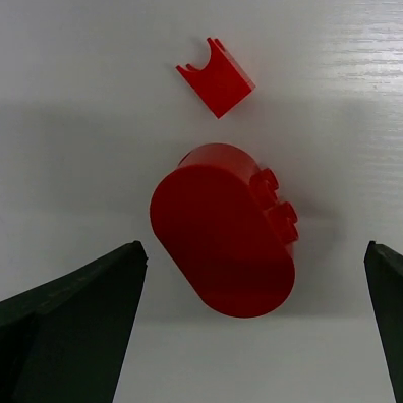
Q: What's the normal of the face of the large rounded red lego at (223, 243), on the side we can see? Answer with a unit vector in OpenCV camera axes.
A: [-0.22, 0.41, -0.89]
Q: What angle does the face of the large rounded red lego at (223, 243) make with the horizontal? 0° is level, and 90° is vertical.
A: 4 degrees
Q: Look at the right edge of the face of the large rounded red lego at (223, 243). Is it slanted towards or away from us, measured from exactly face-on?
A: Towards us
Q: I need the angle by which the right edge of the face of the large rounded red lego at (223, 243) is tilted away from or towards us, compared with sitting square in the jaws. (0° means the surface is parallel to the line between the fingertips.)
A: 4 degrees towards us
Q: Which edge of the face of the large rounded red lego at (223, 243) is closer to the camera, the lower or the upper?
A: The upper edge
